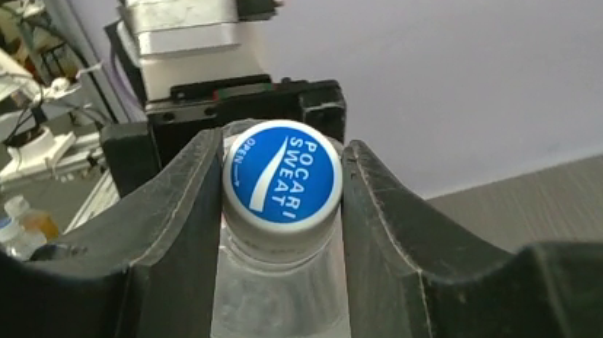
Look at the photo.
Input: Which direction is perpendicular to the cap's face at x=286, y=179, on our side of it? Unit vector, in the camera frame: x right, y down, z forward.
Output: [0.12, -0.30, -0.94]
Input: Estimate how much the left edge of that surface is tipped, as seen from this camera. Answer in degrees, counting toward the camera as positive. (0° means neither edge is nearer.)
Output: 6
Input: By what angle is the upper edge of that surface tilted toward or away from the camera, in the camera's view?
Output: Away by 17°.
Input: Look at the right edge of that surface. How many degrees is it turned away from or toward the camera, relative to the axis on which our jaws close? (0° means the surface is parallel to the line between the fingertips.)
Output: Away by 6°.
